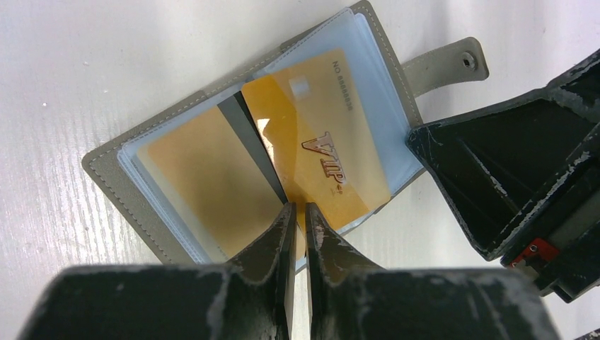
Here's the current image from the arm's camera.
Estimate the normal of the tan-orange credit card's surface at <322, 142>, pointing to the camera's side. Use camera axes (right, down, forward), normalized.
[0.34, 0.10, -0.93]
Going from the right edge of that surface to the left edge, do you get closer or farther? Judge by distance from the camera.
Closer.
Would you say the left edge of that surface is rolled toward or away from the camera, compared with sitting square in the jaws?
Toward.
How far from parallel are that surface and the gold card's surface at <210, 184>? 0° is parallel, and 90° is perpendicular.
2°.
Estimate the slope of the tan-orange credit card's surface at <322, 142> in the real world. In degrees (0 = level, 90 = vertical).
1°.
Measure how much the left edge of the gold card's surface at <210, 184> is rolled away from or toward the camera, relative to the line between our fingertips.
Toward by 21°.
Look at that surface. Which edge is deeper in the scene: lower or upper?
Lower.
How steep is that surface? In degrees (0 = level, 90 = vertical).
3°.
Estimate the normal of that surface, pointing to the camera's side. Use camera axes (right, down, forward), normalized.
[0.34, 0.13, -0.93]
